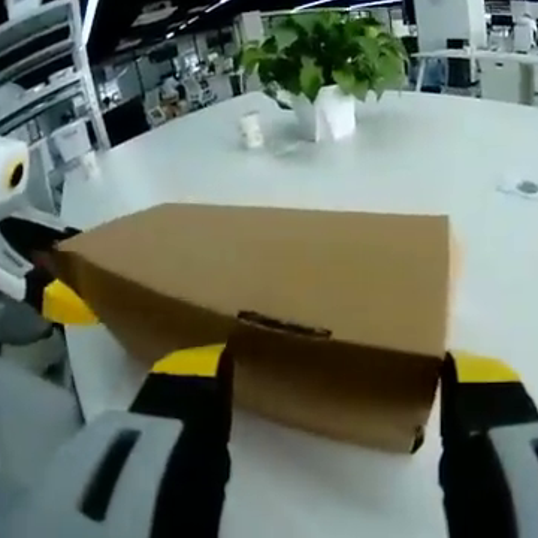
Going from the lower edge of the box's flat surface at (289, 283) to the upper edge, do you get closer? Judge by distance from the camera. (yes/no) No
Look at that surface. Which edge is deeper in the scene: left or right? The left edge
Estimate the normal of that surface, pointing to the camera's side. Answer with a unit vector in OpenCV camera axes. (-0.16, -0.85, -0.50)
